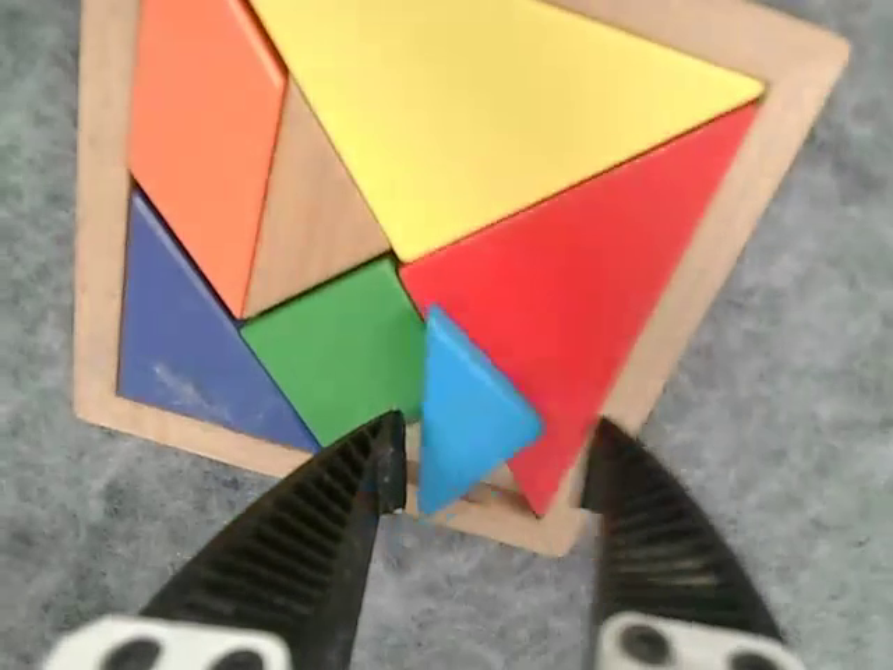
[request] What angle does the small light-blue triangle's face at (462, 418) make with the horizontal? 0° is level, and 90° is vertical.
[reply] 6 degrees
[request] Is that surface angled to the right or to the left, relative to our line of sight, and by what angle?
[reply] 6 degrees to the right
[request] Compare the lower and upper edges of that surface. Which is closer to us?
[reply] The upper edge
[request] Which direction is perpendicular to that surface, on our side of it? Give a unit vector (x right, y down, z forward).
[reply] (0.07, 0.40, -0.91)
